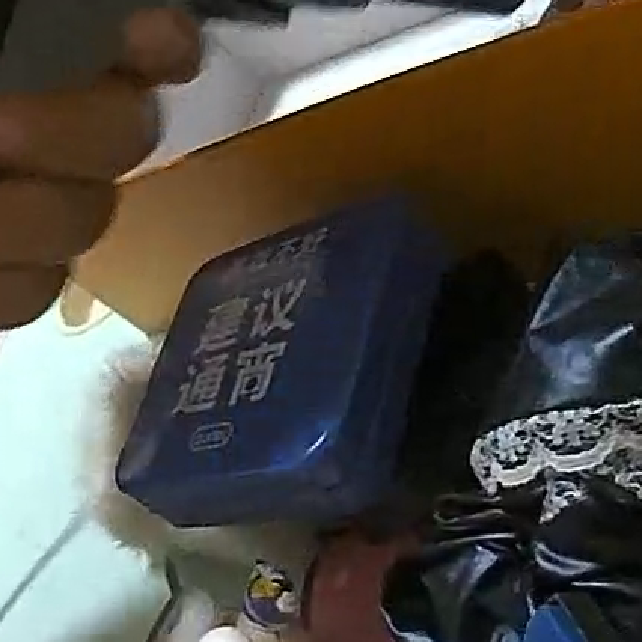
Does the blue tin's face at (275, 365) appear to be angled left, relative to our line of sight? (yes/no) yes
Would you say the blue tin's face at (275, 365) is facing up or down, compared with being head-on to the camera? up
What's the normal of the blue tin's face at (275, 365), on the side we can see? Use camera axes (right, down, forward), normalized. x=-0.61, y=-0.54, z=-0.58
